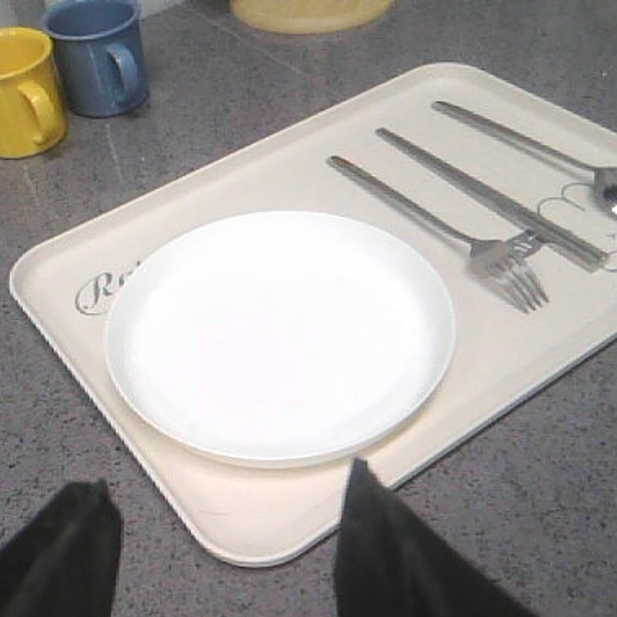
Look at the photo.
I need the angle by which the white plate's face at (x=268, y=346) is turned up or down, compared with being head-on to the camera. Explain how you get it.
Normal (right, down, forward): [-0.03, -0.71, -0.70]
Result: Up by 43°.

